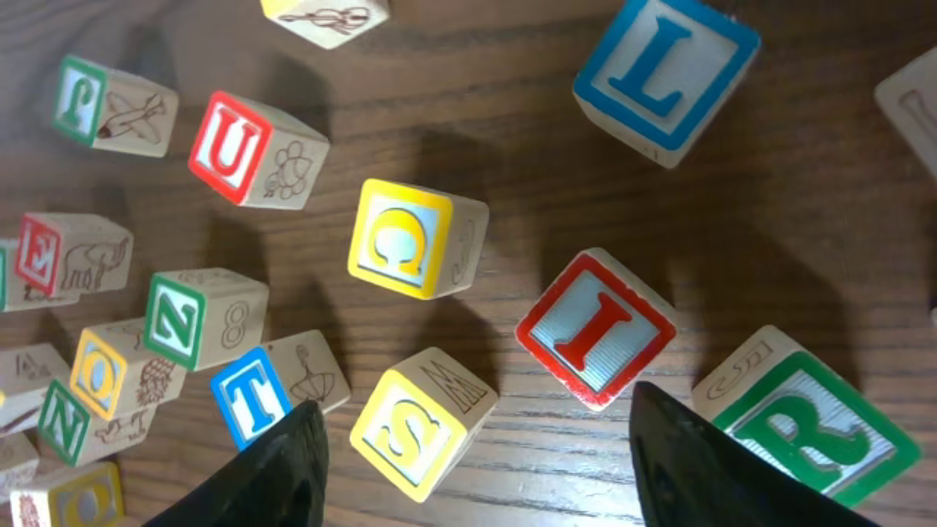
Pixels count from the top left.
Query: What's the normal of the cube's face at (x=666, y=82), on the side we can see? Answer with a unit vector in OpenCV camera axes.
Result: x=-0.37, y=0.04, z=-0.93
